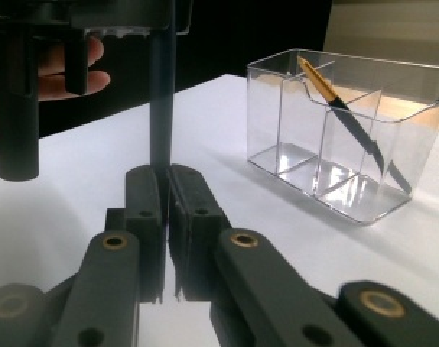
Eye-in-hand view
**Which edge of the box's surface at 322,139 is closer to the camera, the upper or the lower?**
upper

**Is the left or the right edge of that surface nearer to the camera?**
right

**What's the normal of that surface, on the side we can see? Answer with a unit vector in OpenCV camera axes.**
x=-0.80, y=0.37, z=-0.48

